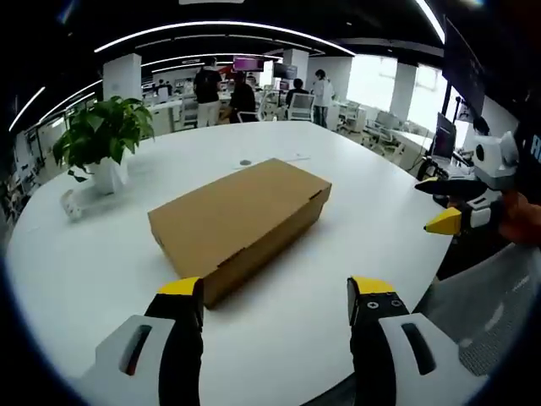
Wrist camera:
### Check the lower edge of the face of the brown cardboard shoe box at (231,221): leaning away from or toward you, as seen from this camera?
toward

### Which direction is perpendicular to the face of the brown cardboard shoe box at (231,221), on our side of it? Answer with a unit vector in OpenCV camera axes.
(0.05, -0.78, -0.62)

